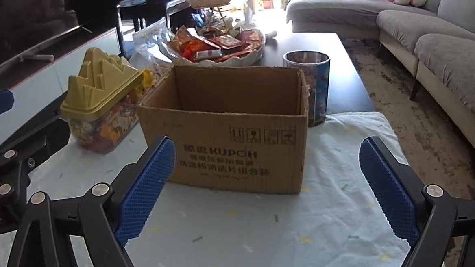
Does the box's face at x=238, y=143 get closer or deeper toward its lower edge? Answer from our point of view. Deeper
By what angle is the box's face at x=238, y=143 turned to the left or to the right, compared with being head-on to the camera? 14 deg left
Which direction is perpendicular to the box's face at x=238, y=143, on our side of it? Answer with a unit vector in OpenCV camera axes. [-0.19, 0.62, -0.76]
